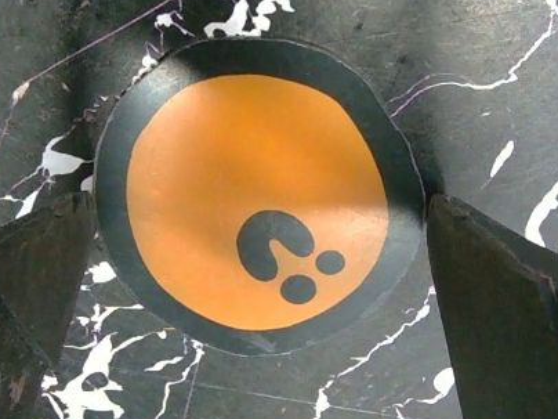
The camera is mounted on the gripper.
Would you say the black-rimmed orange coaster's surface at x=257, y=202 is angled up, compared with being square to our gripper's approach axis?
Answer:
yes
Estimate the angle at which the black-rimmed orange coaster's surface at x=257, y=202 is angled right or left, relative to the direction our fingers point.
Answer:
left by 1 deg
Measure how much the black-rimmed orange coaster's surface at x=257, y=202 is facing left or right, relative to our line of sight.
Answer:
left by 3 deg
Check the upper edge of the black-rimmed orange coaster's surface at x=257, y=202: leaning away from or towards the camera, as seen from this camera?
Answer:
towards the camera
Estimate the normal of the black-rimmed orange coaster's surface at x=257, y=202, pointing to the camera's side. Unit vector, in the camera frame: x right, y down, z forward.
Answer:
x=-0.01, y=0.53, z=-0.84
